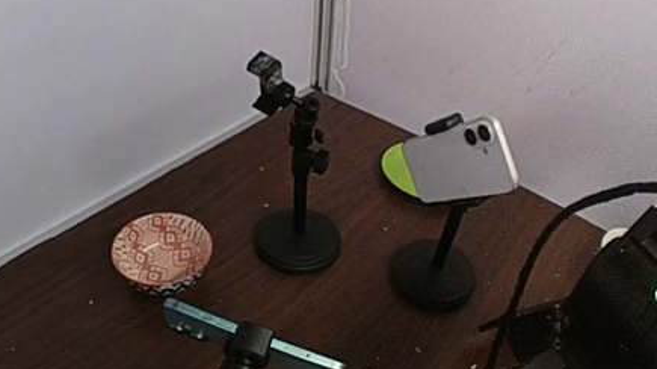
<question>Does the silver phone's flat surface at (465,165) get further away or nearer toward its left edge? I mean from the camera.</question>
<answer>further away</answer>
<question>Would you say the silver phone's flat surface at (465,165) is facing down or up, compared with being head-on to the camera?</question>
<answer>down</answer>
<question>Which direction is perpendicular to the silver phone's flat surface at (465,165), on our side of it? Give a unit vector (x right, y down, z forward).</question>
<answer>[-0.81, 0.37, -0.45]</answer>
